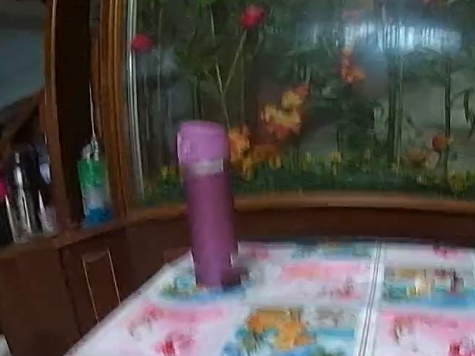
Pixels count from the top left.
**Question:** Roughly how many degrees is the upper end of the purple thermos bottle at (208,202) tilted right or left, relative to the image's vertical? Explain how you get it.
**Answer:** Ends: upper (201,119); lower (218,287)
Result: 6 degrees left

